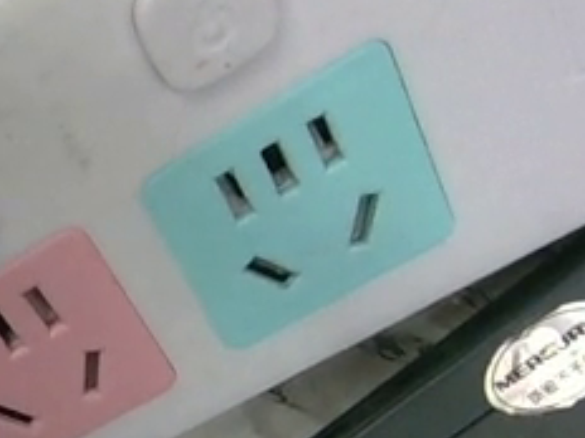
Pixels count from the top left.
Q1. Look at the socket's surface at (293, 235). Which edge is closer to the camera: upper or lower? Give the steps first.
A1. Normal (right, down, forward): (0.34, 0.45, -0.83)
Result: The upper edge

